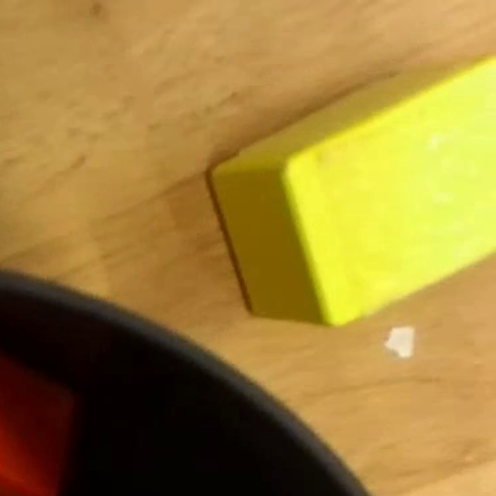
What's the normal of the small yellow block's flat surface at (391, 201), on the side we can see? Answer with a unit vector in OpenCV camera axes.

[0.56, 0.04, -0.83]

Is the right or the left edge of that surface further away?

The right edge.

